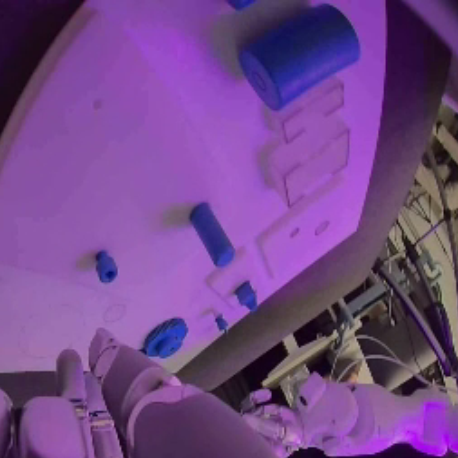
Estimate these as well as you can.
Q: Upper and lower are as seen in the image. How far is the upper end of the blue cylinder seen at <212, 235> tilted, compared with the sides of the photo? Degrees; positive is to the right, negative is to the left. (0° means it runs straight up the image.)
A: -30
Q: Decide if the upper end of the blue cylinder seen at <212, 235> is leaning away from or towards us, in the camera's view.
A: Away from us.
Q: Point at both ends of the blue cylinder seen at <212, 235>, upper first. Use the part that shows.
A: <196, 207> and <228, 263>
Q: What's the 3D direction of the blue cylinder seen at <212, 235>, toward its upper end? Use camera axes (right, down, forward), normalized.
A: [-0.49, -0.68, 0.55]
